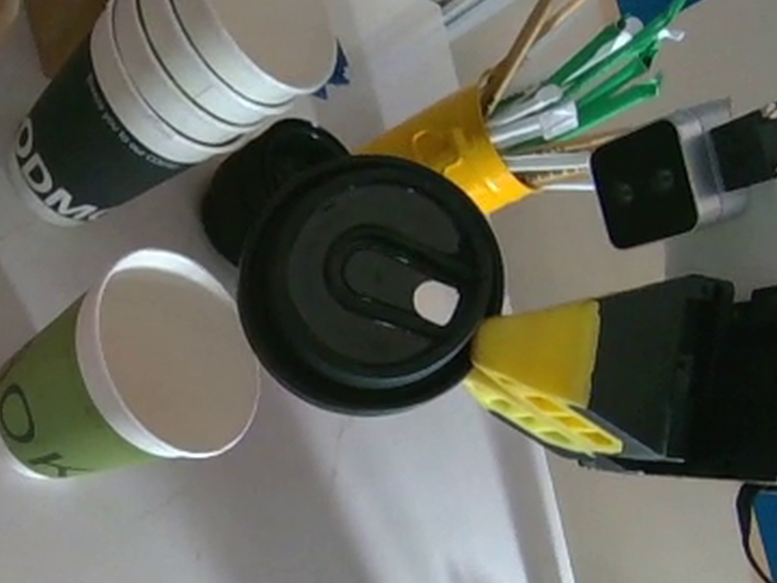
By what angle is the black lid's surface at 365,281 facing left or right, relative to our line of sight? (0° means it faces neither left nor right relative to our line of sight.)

right by 15°

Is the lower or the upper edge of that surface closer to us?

lower

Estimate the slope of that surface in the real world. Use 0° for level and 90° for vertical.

40°

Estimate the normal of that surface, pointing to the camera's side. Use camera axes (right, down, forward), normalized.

(0.27, -0.27, -0.92)

